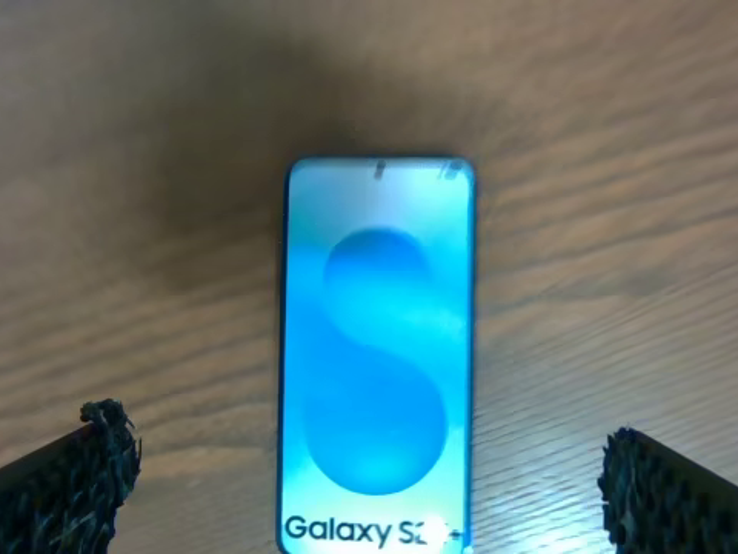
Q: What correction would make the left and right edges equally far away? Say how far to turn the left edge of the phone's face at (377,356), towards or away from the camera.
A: Turn it 1 degree towards the camera.
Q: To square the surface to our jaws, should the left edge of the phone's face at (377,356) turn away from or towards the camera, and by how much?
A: Turn it 2 degrees towards the camera.
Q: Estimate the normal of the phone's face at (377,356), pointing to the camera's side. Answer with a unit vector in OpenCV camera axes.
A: x=-0.04, y=-0.03, z=-1.00
